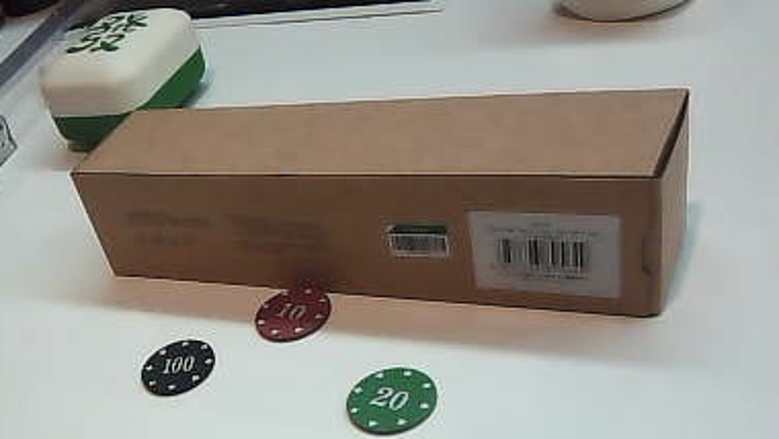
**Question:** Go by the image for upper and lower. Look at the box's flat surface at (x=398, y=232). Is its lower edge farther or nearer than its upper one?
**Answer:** Farther

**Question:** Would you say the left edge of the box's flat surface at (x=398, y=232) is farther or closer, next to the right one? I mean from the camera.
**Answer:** Farther

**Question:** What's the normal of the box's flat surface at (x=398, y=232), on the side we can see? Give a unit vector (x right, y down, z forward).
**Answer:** [-0.36, 0.55, -0.76]

